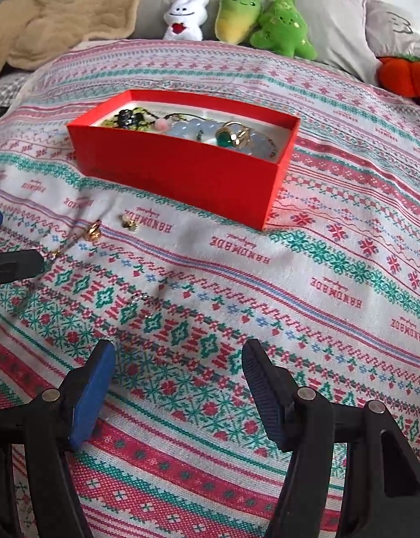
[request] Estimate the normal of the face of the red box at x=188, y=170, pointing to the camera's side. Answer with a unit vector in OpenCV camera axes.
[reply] [-0.44, 0.73, -0.52]
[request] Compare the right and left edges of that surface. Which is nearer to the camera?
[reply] right
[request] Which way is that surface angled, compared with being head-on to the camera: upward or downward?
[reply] down
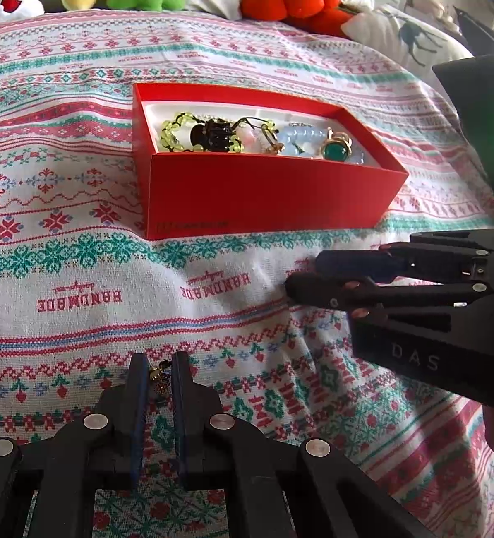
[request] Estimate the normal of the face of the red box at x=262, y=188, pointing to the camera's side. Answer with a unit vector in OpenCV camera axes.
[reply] [0.31, 0.79, -0.53]
